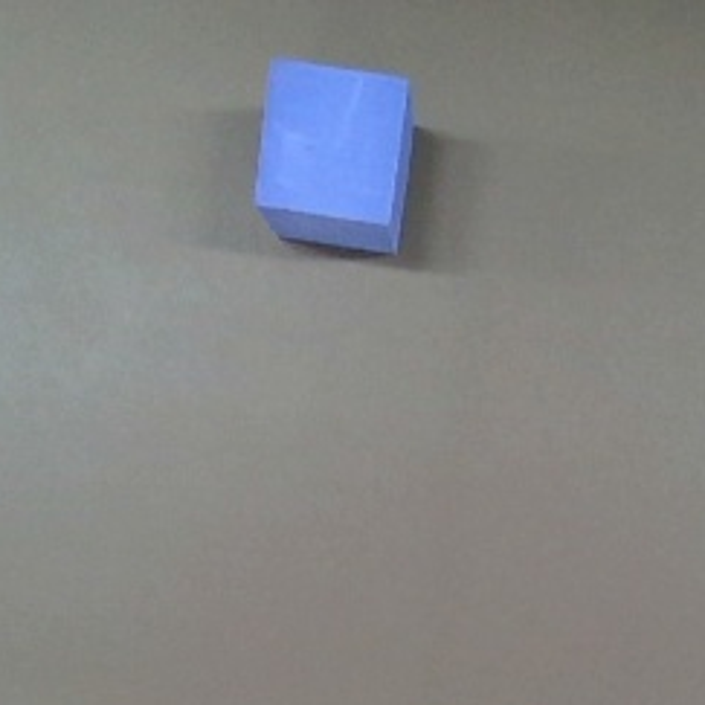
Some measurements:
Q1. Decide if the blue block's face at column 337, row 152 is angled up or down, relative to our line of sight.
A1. up

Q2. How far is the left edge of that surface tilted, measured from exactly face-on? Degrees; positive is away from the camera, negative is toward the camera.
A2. 6

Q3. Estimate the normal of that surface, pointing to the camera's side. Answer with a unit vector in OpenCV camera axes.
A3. (-0.08, -0.11, -0.99)

